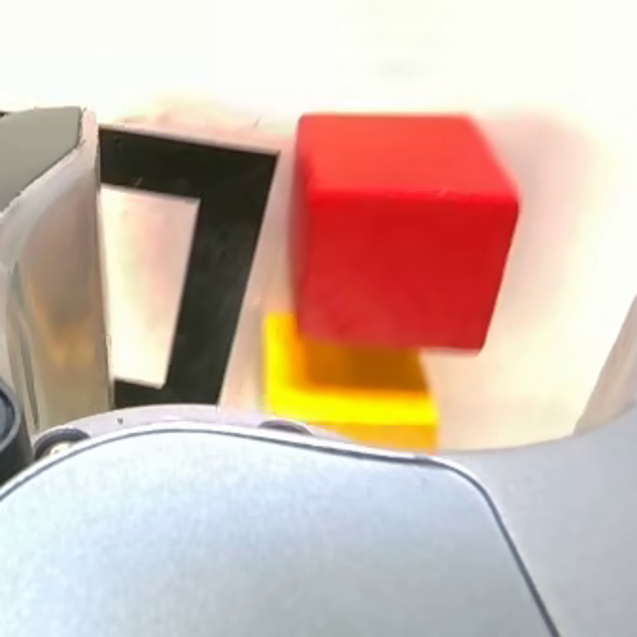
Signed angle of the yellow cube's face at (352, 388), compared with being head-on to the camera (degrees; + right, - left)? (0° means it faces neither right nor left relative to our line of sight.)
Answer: 7
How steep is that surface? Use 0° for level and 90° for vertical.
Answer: 79°.
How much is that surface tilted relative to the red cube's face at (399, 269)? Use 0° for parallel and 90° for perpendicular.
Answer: 79°.
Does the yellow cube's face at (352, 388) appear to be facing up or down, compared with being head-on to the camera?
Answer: Up.
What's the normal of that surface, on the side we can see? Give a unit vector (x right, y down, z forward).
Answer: [0.07, -0.65, -0.76]
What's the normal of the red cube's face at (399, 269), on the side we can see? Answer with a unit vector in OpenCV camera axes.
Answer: [0.07, 0.63, -0.78]
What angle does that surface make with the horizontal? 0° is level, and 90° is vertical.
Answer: 0°.
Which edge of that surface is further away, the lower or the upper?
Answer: Lower.
